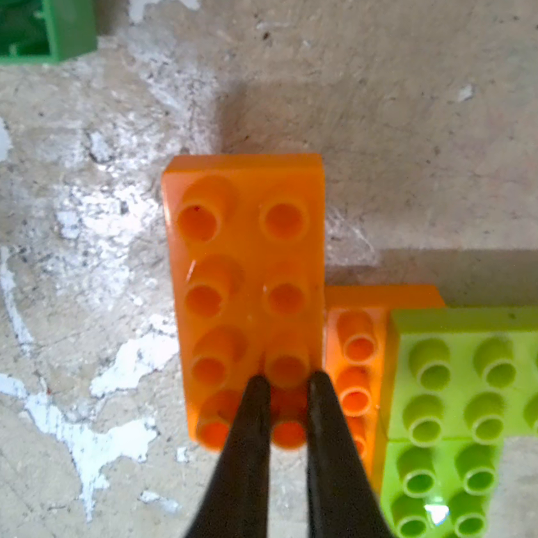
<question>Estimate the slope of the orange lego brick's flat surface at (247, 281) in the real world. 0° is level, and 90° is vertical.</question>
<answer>7 degrees</answer>
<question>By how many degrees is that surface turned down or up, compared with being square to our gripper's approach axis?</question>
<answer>12 degrees up</answer>
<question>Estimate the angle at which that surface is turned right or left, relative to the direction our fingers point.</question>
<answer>2 degrees left</answer>
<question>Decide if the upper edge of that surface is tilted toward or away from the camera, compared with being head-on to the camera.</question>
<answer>Toward the camera</answer>
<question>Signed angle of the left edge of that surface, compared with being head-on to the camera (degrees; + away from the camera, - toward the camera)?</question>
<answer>7</answer>
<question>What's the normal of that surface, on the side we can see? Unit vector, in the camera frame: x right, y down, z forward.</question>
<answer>(-0.07, 0.47, -0.88)</answer>
